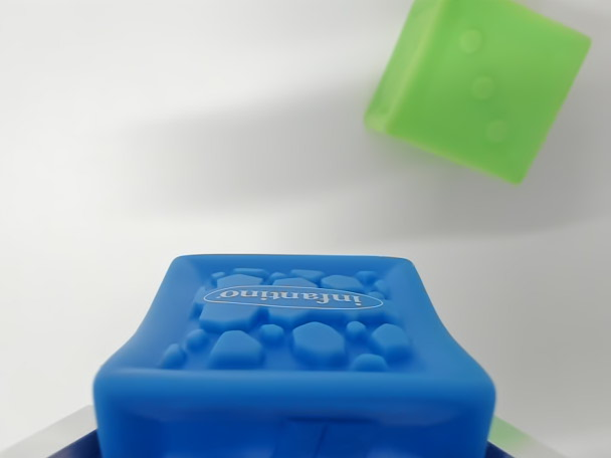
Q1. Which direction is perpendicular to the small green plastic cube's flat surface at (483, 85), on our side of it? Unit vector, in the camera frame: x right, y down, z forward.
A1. x=-0.01, y=0.23, z=-0.97

